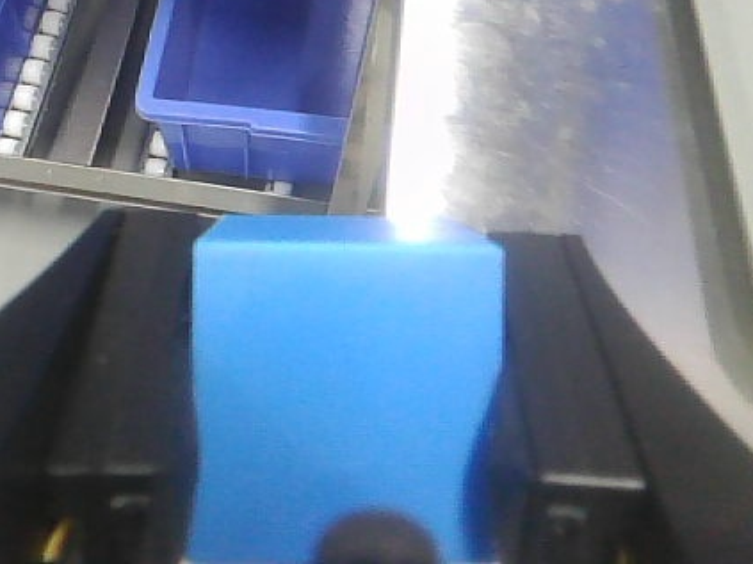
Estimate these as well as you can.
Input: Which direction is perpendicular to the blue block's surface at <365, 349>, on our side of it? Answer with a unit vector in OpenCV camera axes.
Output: [0.12, 0.14, -0.98]
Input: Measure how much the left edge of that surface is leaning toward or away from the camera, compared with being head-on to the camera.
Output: Toward by 6 deg
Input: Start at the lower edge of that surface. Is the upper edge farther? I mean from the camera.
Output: No
